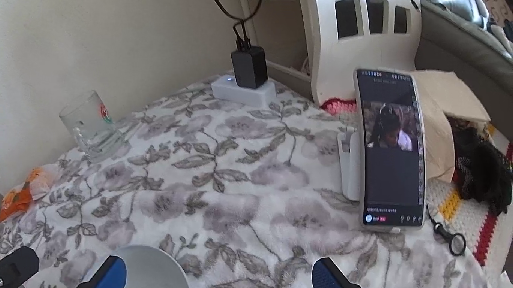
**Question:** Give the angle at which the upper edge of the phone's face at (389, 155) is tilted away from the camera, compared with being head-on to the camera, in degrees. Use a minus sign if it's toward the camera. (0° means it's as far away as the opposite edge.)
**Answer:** 9

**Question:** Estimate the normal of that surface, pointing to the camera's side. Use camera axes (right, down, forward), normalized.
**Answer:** x=-0.20, y=-0.18, z=-0.96

